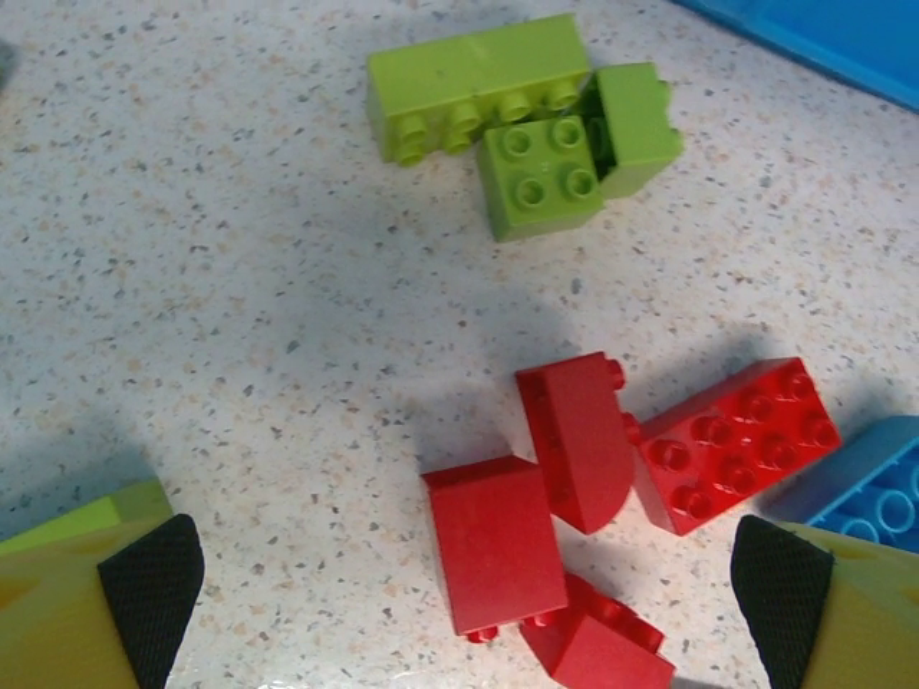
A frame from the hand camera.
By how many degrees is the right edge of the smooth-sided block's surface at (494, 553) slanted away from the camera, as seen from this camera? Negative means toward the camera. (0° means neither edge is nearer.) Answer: 12
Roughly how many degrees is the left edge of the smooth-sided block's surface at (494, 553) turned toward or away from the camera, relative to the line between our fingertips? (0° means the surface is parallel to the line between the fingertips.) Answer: Toward by 9 degrees
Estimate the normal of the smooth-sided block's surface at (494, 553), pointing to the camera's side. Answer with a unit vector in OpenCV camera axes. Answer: (0.14, -0.10, -0.99)
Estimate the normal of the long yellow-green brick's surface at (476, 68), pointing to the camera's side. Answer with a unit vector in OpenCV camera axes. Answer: (0.14, -0.09, -0.99)
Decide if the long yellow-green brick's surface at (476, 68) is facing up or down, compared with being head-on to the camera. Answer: Up
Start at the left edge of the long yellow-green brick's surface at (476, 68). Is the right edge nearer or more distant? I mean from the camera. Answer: More distant
